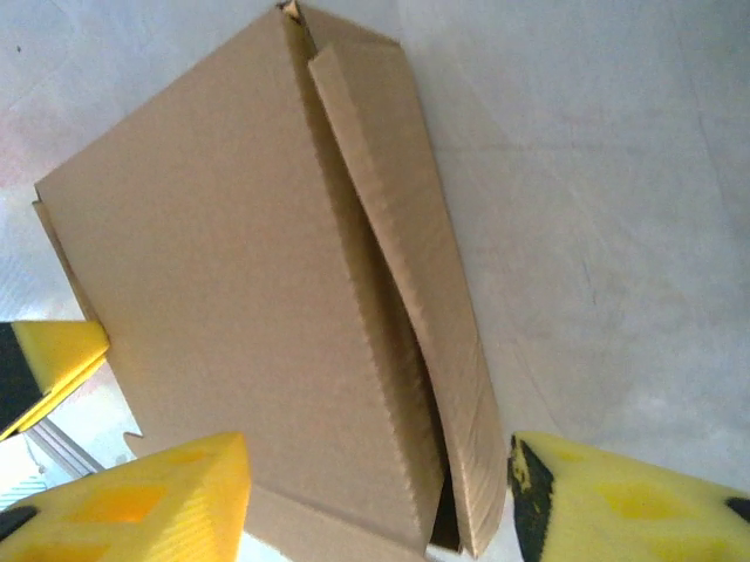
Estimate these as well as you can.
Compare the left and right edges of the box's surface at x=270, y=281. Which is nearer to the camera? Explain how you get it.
Normal (right, down, forward): x=-0.58, y=0.33, z=-0.74
Result: the right edge
